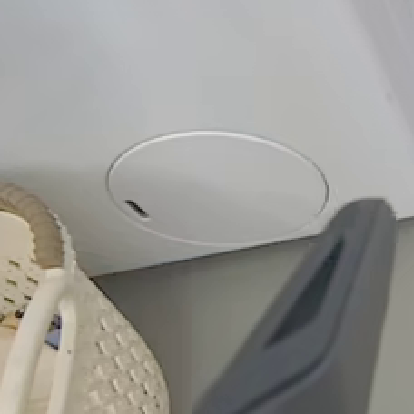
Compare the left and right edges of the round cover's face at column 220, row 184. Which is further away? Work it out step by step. Normal (right, down, forward): (-0.09, 0.85, -0.51)
Result: the left edge
